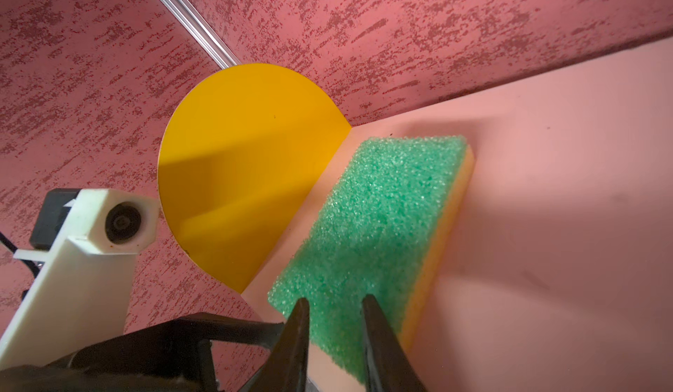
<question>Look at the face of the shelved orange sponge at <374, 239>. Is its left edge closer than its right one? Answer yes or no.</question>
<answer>No</answer>
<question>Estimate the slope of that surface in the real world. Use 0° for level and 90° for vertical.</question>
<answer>10°</answer>
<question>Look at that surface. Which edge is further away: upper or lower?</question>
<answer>Upper</answer>
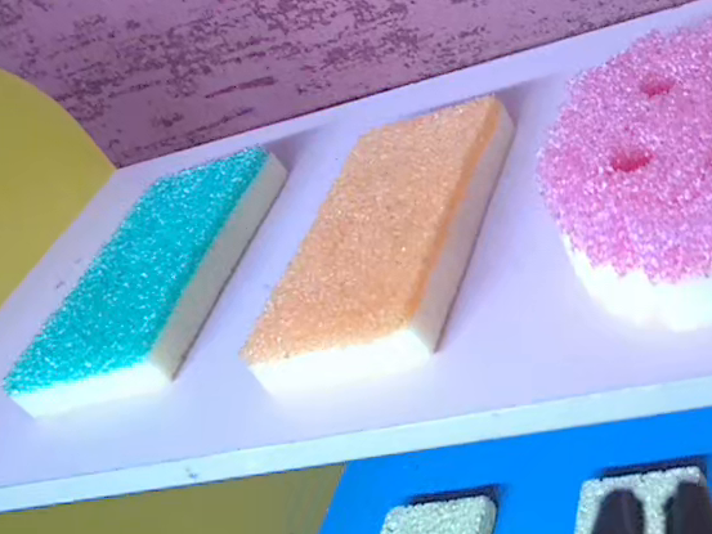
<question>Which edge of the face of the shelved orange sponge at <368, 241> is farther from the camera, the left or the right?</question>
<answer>Left</answer>
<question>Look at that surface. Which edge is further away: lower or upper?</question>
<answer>Upper</answer>
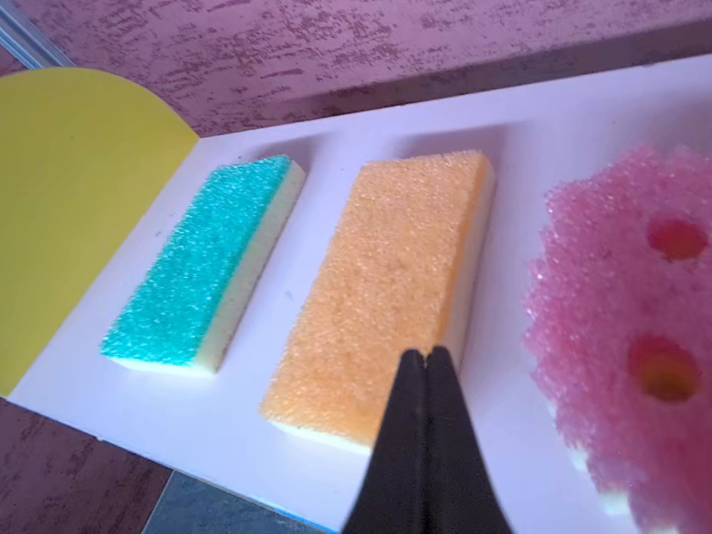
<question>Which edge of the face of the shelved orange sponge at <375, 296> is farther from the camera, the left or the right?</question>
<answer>Left</answer>
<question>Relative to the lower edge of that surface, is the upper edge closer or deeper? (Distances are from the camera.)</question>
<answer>Deeper</answer>
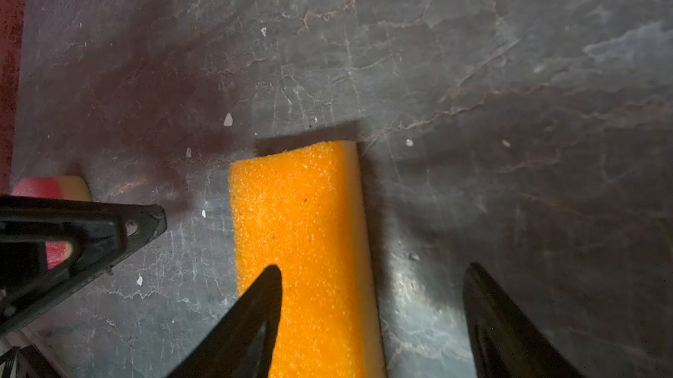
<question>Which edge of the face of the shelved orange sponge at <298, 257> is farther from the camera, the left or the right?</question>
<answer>Left</answer>
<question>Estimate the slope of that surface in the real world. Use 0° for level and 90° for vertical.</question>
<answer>1°</answer>
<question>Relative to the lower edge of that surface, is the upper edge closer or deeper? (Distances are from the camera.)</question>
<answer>Closer</answer>
